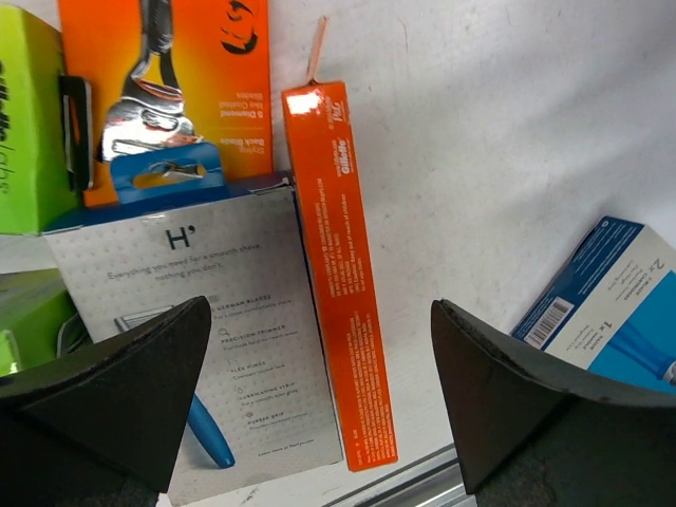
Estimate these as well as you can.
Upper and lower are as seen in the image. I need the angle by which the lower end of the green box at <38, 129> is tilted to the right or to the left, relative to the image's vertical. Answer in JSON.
{"direction": "right", "degrees": 4}
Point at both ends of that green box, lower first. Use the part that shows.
<44, 234> and <30, 10>
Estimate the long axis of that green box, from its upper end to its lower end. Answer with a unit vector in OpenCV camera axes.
(-0.08, 0.98, 0.18)
